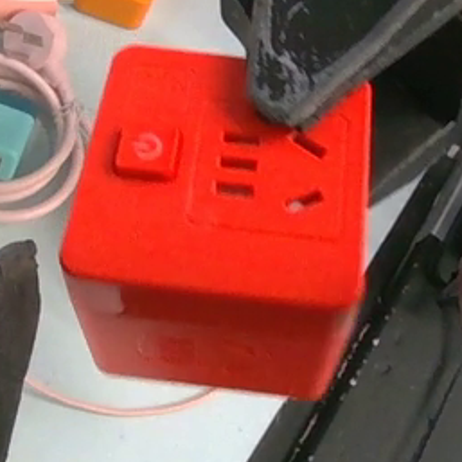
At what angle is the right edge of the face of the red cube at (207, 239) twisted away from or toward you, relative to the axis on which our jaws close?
Away by 3 degrees
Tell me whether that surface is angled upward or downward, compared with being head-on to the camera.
Up
